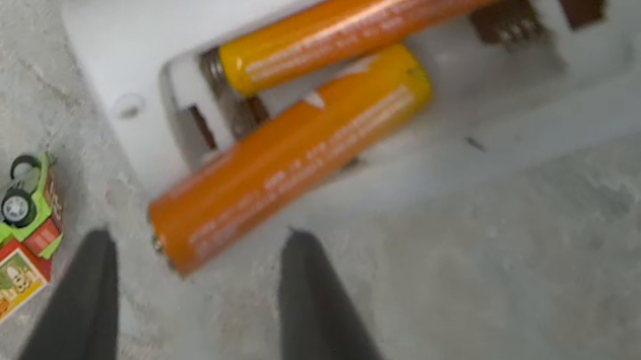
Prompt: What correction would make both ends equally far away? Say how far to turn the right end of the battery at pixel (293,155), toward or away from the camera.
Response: turn it away from the camera by 1°

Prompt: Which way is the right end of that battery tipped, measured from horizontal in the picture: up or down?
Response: up

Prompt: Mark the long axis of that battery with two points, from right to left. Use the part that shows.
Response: (420,65) and (159,249)

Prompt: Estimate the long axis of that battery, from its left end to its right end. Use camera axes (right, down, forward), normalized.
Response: (0.84, -0.54, 0.00)

